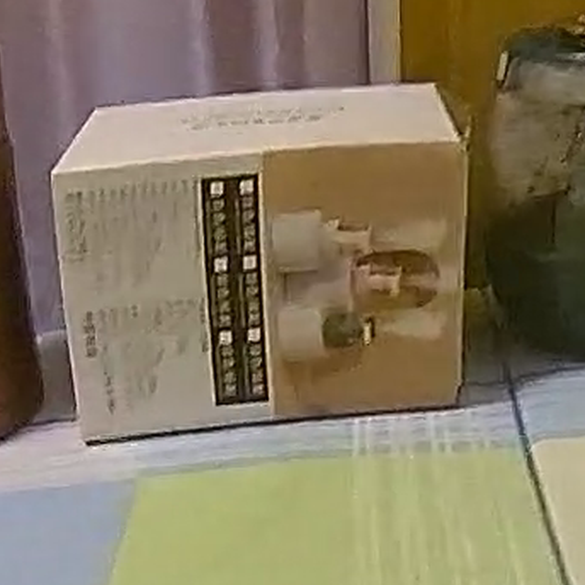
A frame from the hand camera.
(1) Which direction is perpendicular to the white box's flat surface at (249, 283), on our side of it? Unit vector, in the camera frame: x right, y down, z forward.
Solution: (-0.01, 0.30, -0.96)
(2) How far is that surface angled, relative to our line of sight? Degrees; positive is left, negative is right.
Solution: 3
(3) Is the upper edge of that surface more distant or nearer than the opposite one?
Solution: Nearer
